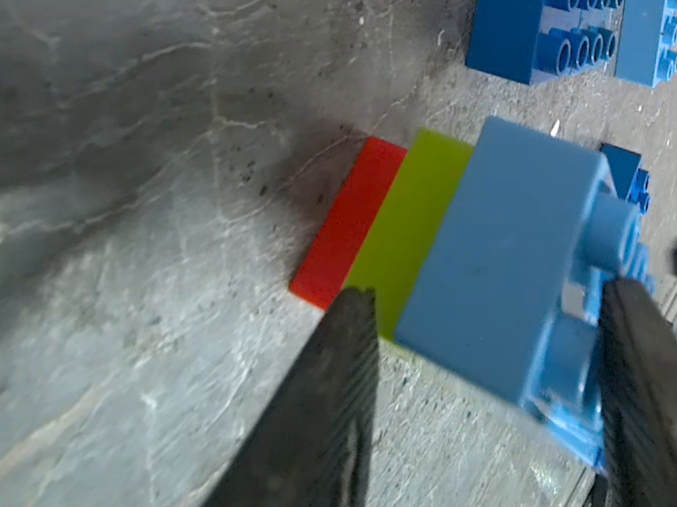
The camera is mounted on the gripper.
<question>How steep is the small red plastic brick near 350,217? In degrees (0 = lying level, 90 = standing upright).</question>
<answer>1 degree.</answer>
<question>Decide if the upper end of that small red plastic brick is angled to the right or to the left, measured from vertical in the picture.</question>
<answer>Right.</answer>
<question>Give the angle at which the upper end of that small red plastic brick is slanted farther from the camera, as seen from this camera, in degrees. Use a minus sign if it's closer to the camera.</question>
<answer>8</answer>
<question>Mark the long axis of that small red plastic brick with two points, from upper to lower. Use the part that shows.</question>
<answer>390,140 and 307,302</answer>
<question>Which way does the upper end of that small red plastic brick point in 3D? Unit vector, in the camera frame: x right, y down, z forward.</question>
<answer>[0.48, -0.87, 0.09]</answer>
